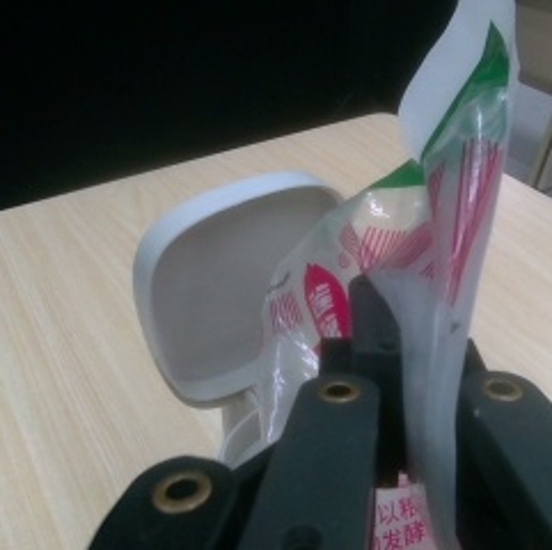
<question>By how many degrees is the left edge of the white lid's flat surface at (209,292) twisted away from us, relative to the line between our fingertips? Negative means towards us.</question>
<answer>-42</answer>
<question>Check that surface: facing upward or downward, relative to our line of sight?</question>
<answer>Down</answer>
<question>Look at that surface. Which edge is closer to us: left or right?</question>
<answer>Left</answer>
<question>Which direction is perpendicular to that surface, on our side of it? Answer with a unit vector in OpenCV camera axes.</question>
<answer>(0.58, 0.49, -0.65)</answer>
